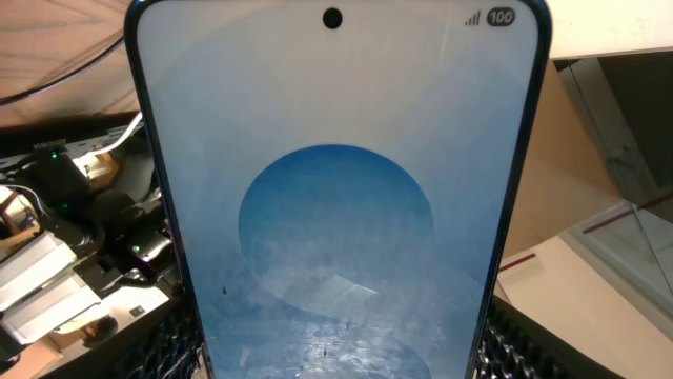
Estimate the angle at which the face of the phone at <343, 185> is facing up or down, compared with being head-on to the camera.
23 deg down

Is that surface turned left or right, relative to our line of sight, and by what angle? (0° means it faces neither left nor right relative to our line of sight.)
2 deg left

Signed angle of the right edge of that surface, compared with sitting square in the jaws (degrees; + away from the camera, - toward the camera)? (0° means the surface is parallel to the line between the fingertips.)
-2

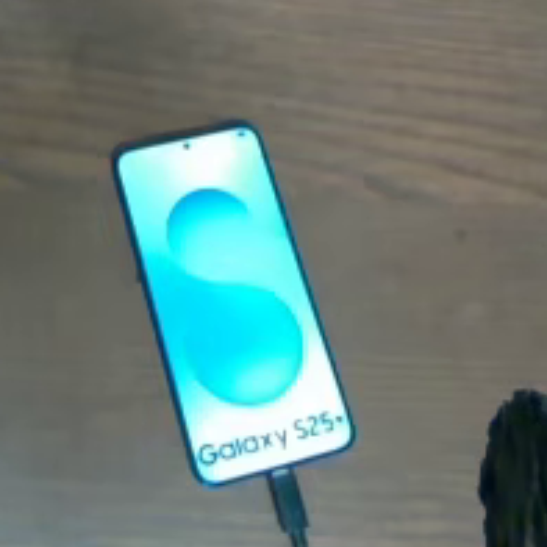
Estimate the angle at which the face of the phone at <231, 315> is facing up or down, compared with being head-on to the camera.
10 deg up

